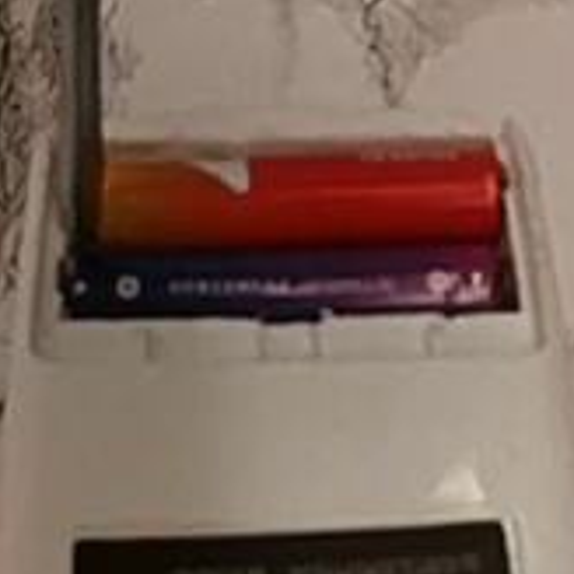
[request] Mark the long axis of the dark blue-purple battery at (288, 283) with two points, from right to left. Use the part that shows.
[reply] (512, 279) and (64, 285)
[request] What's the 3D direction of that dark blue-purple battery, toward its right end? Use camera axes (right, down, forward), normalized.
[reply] [1.00, -0.01, 0.03]
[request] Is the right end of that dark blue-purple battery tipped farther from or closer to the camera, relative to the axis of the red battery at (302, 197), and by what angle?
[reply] closer by 1°
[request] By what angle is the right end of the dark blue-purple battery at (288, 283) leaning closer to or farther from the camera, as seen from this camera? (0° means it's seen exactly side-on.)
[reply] farther by 2°
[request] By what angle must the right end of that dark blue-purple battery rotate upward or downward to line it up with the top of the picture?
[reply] turn it down by 1°
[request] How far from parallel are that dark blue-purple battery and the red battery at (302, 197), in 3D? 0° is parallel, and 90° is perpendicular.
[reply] 1°
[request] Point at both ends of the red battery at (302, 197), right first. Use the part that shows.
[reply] (502, 192) and (102, 203)
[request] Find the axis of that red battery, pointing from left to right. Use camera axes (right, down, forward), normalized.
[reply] [1.00, -0.03, 0.04]
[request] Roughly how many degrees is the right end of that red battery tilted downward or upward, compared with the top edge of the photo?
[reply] up by 2°
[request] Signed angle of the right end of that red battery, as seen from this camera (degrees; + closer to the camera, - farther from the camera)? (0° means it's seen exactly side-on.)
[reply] -3
